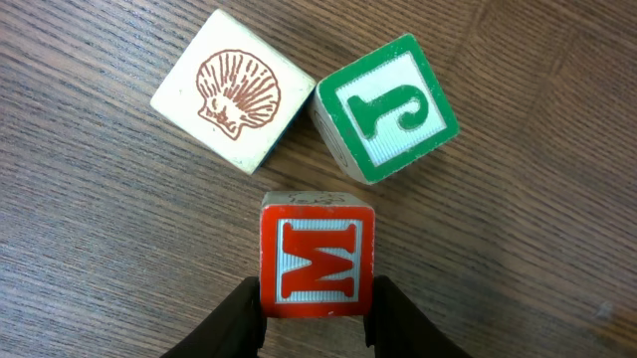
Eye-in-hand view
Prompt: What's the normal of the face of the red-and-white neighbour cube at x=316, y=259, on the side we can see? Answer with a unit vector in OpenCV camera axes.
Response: x=0.09, y=0.10, z=-0.99

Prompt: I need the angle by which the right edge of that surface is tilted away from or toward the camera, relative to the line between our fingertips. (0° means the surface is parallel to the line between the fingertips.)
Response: 6 degrees away

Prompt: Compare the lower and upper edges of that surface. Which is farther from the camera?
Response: Lower

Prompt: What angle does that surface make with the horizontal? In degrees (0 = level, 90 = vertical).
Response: 1 degree

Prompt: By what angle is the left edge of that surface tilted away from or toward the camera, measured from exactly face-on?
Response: 5 degrees toward

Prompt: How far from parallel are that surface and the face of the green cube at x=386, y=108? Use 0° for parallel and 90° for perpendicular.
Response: 1 degree

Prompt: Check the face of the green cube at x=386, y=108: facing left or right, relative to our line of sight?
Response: Right

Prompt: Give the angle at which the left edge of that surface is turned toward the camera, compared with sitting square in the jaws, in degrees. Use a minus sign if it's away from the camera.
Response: 7

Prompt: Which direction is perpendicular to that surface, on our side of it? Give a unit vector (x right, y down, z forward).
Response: x=0.11, y=0.09, z=-0.99

